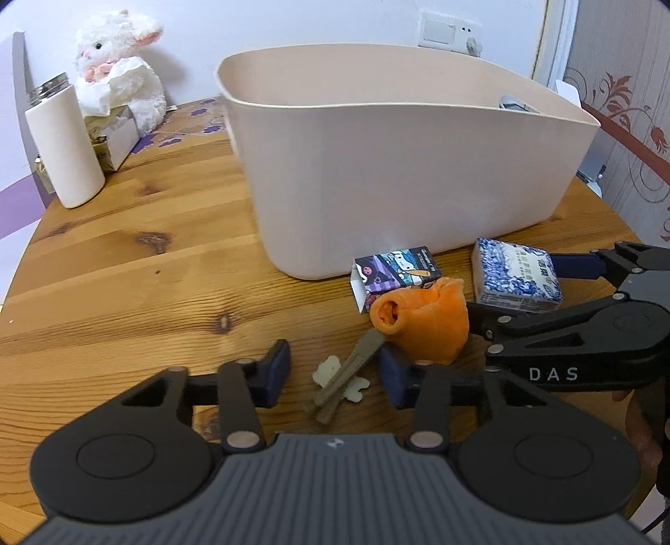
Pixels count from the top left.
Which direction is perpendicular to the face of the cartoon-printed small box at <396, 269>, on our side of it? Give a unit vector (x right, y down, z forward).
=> (0.03, -0.66, -0.75)
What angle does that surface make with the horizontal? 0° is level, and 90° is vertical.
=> 1°
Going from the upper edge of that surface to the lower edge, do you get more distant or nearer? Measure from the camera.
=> Nearer
